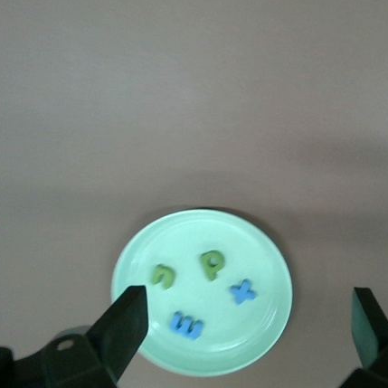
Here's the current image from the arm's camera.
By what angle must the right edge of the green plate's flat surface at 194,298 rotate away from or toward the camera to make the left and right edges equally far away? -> turn it 12° away from the camera
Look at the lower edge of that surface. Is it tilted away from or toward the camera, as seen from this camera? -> away from the camera
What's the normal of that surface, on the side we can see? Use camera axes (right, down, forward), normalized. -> x=-0.20, y=0.21, z=-0.96
